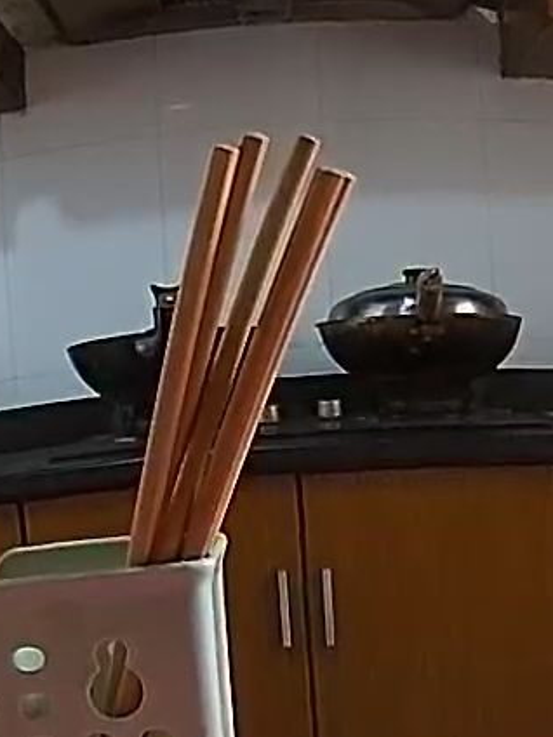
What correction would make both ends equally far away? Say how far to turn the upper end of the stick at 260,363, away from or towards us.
turn it away from us by 17 degrees
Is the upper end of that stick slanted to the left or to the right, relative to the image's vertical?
right
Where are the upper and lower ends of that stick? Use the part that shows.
336,170 and 190,560
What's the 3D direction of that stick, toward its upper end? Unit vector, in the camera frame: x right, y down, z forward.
(0.32, -0.91, -0.28)
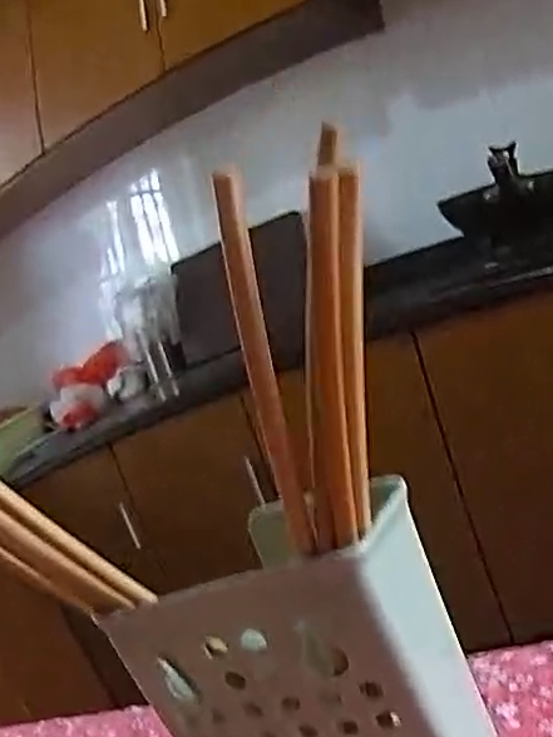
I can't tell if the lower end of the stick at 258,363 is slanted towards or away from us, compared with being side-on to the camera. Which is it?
away
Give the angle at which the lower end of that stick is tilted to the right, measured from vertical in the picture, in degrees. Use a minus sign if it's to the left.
12
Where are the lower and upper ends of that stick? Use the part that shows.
309,555 and 226,169
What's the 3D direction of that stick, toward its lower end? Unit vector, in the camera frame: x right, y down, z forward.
(0.21, 0.83, 0.51)
